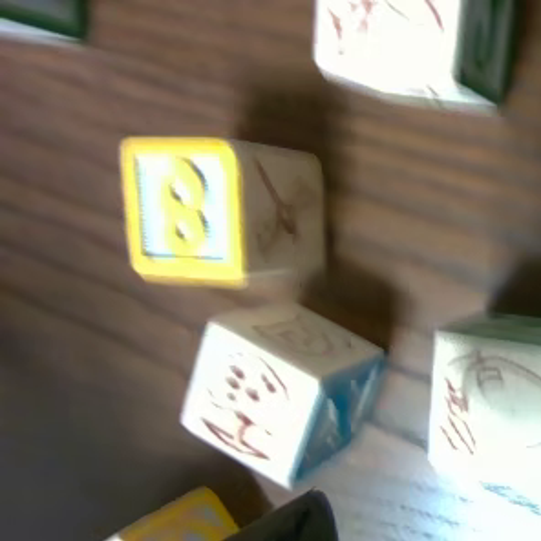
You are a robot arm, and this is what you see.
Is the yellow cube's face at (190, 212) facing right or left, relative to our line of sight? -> Left.
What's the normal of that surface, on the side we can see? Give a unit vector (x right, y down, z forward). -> x=-0.59, y=0.06, z=-0.81
